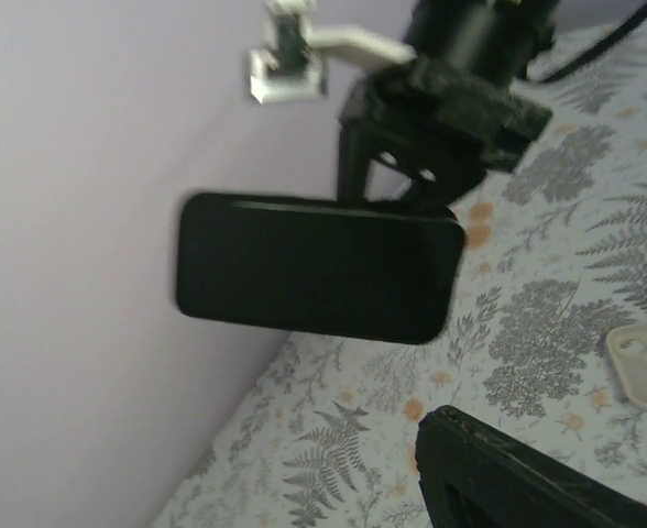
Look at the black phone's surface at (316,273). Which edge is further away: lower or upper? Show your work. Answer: Normal (right, down, forward): [0.06, 0.37, -0.93]
Result: The lower edge
